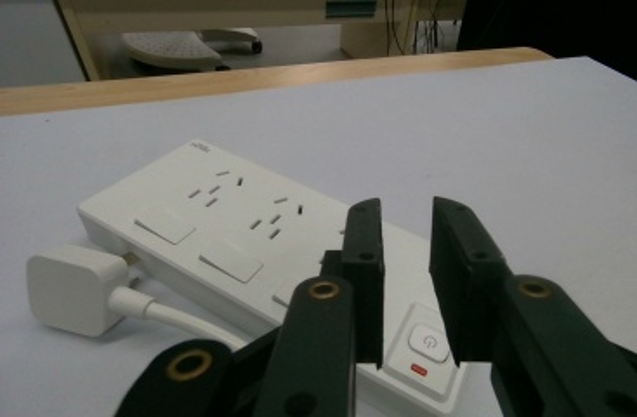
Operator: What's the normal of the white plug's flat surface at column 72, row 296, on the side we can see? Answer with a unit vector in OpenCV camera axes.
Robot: x=-0.22, y=0.31, z=-0.92
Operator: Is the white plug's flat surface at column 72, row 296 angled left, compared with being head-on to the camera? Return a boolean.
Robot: true
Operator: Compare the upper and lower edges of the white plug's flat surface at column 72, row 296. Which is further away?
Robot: lower
